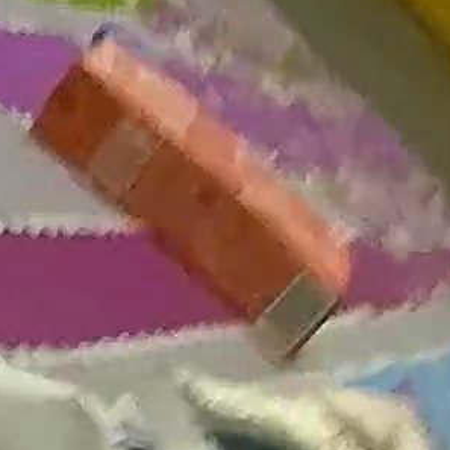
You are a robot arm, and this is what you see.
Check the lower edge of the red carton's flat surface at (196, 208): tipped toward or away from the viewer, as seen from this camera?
away
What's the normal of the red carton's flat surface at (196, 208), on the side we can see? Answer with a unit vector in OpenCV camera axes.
[-0.01, 0.21, -0.98]
